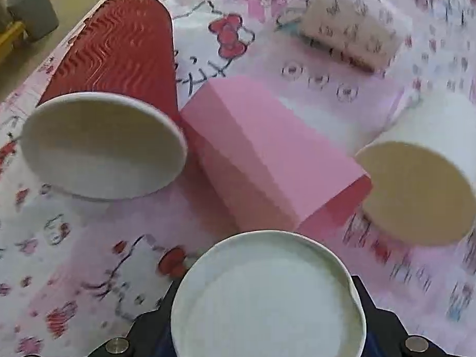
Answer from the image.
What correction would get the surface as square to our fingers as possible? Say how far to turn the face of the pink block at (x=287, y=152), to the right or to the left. turn it 4 deg to the right
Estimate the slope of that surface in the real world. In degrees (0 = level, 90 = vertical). 12 deg
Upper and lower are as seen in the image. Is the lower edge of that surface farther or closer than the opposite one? closer
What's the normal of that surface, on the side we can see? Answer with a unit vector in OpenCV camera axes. [-0.12, -0.57, -0.81]
